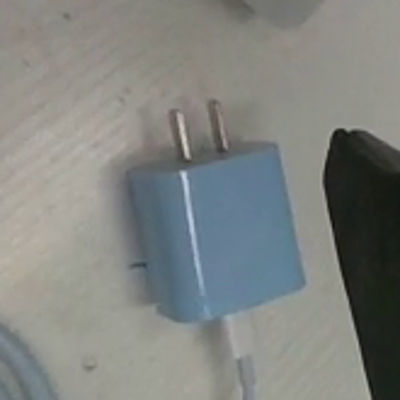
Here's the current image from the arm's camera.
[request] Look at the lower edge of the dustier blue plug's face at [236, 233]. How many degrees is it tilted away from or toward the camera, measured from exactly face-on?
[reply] away by 7 degrees
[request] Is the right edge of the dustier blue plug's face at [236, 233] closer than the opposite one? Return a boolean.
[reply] false
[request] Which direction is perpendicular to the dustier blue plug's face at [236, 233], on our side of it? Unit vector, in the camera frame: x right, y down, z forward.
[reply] (0.41, 0.08, -0.91)
